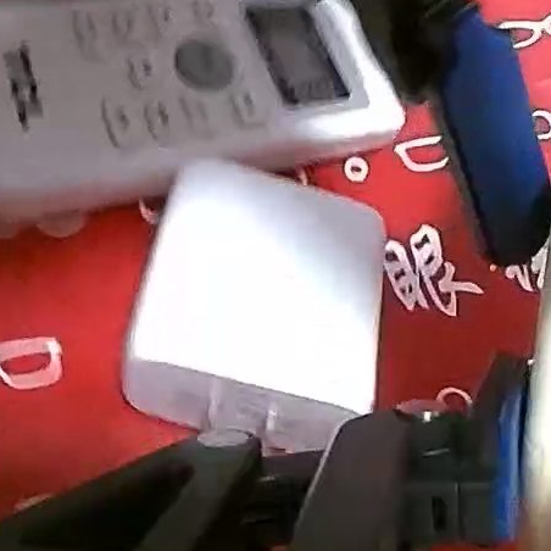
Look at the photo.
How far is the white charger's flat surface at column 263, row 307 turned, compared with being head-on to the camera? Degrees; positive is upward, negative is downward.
25
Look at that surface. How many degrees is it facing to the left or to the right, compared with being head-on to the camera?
Right by 13 degrees
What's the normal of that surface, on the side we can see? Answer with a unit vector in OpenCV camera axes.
[0.23, -0.44, -0.87]
